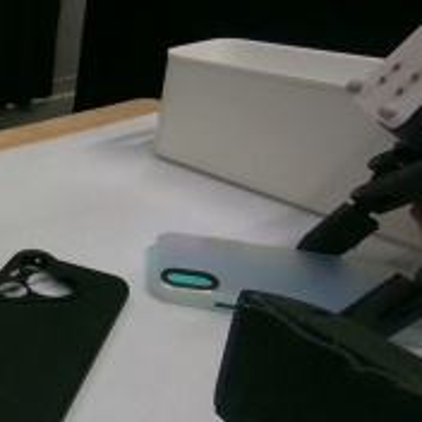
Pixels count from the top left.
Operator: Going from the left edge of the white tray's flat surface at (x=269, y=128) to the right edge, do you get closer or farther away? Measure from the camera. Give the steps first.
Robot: Normal (right, down, forward): x=-0.54, y=0.29, z=-0.79
Result: Closer
